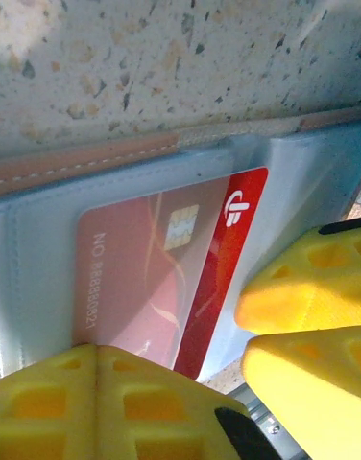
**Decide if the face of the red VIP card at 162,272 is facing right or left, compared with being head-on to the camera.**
Right.

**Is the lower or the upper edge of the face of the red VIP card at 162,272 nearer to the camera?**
Upper.

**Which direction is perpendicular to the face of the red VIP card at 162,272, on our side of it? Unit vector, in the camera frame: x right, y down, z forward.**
x=0.67, y=0.47, z=-0.58

